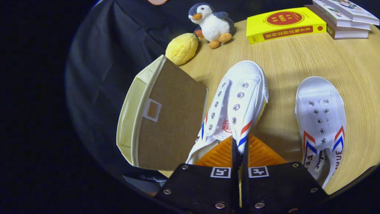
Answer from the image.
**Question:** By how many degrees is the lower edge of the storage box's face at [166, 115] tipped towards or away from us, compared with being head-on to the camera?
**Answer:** towards by 2°

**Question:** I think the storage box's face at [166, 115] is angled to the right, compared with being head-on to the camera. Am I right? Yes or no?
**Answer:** yes

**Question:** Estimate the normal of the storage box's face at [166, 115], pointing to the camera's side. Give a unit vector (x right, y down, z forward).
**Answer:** (0.70, -0.10, -0.71)

